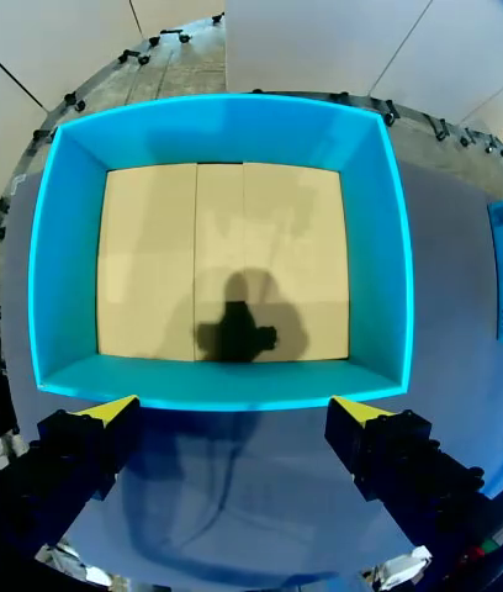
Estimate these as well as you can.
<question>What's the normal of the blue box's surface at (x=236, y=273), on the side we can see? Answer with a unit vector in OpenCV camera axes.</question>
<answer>x=0.06, y=-0.02, z=-1.00</answer>
